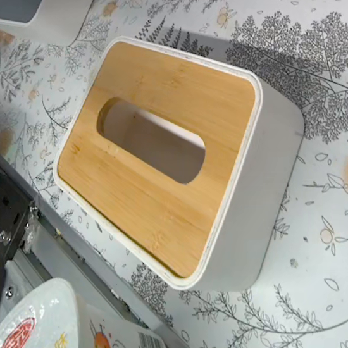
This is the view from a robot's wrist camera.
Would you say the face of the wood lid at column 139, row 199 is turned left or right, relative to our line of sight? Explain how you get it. Normal (right, down, forward): [-0.64, -0.19, -0.75]
Result: left
